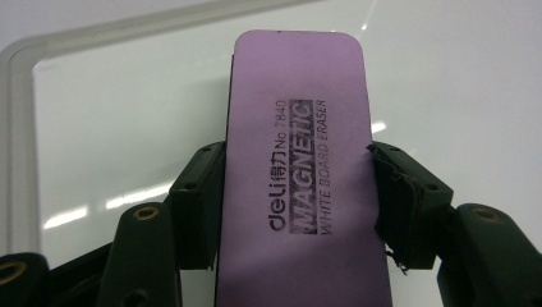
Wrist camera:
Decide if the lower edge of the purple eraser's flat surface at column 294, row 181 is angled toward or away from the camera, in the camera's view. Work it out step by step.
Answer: Normal (right, down, forward): (0.04, -0.35, -0.94)
Result: Toward the camera.
